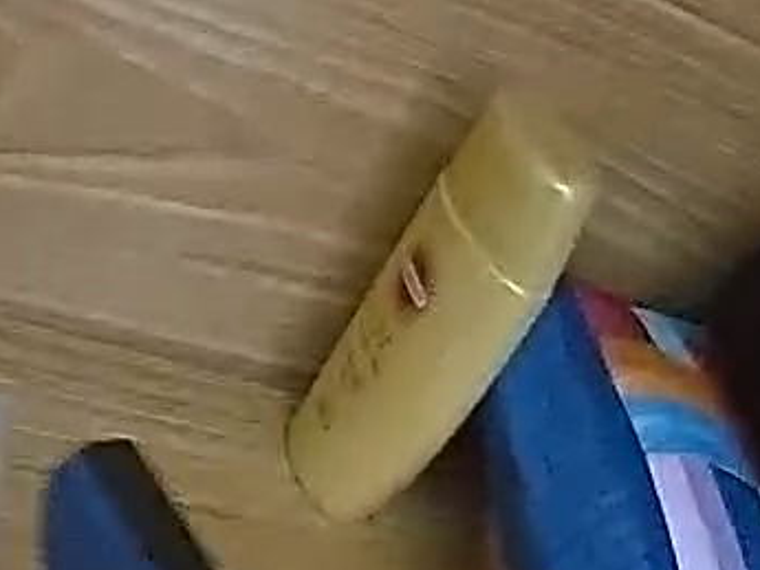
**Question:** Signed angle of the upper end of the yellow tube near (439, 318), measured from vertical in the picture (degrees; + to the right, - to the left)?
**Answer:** 32

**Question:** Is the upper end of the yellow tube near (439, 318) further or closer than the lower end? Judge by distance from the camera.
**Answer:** closer

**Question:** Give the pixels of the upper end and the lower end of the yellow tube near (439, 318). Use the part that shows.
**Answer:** (555, 121) and (310, 508)

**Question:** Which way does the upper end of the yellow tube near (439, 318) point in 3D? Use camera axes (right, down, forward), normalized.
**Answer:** (0.47, -0.75, -0.46)

